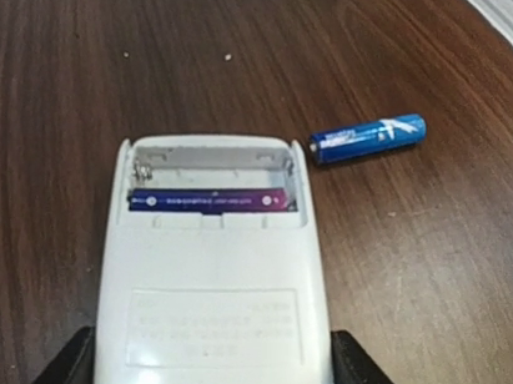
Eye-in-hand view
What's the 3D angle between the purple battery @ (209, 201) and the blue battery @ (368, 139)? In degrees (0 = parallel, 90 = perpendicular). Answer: 12°.
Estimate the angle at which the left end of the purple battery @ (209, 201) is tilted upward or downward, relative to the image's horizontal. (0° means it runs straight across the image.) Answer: 0°.
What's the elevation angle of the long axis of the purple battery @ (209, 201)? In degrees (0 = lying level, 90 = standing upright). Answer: 2°.
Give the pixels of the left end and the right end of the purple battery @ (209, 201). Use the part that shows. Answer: (130, 200) and (288, 200)
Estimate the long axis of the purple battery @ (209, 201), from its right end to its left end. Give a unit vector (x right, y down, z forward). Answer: (-0.99, 0.01, -0.13)
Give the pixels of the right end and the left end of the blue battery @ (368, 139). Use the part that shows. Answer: (425, 126) and (310, 151)
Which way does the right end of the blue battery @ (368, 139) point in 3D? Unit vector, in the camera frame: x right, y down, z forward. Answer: (0.96, -0.20, 0.19)
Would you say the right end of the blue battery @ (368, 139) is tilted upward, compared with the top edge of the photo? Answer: Yes.
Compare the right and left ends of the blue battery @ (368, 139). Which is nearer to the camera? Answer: The left end.
